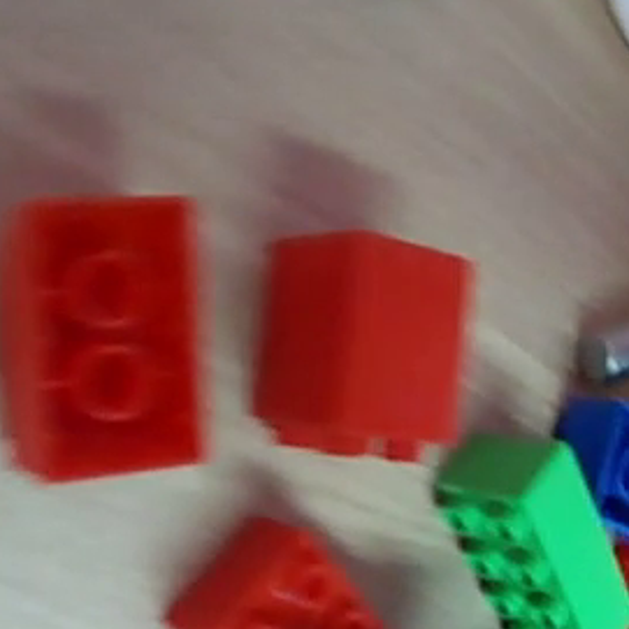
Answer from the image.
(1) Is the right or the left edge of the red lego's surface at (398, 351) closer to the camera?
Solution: left
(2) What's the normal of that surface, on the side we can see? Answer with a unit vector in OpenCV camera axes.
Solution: (0.59, 0.00, -0.81)
